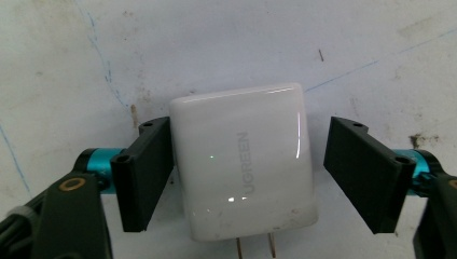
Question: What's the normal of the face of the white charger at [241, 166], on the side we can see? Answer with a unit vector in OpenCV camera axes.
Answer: [0.01, 0.01, -1.00]

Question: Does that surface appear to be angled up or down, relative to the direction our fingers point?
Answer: up

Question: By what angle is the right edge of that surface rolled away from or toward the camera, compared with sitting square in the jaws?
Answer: 1 deg away from the camera

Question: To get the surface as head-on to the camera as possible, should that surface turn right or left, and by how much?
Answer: turn it 4 deg left

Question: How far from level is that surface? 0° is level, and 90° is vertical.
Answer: 1 deg

